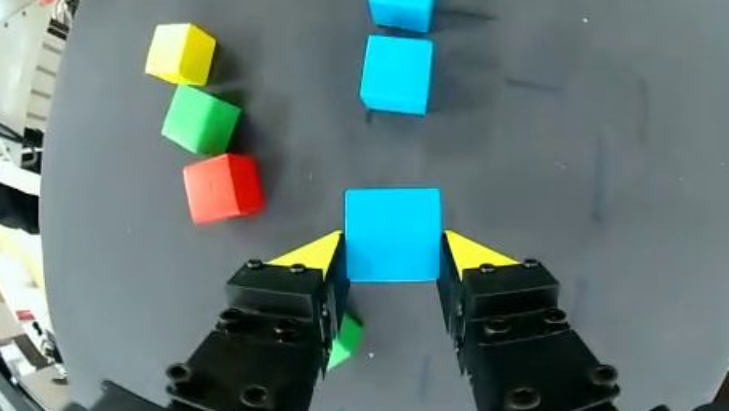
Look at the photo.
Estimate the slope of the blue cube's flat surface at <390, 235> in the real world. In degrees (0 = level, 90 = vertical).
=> 7 degrees.
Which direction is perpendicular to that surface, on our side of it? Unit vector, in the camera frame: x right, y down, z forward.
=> x=-0.12, y=-0.02, z=-0.99
